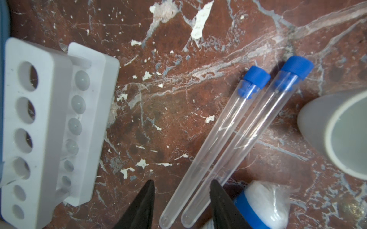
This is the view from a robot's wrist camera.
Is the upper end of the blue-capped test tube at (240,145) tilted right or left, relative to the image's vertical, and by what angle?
right by 36 degrees
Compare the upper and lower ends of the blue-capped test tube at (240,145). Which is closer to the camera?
upper
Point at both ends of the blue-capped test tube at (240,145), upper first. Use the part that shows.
(304,57) and (182,224)
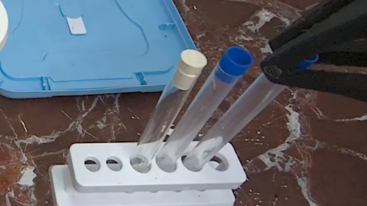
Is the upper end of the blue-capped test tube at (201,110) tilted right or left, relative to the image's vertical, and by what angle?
right by 36 degrees
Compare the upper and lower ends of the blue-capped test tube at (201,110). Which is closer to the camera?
upper
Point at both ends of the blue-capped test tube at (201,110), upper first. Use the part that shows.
(245,49) and (159,167)
